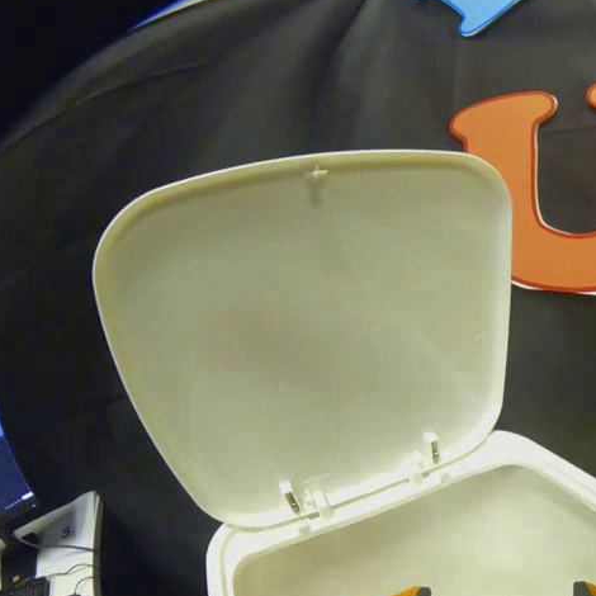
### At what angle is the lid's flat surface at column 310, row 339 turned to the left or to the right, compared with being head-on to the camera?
Right by 9 degrees.

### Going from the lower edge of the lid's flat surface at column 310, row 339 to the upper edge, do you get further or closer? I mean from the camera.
Closer.

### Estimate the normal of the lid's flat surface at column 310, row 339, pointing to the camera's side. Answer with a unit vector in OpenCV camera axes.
(0.11, 0.16, -0.98)

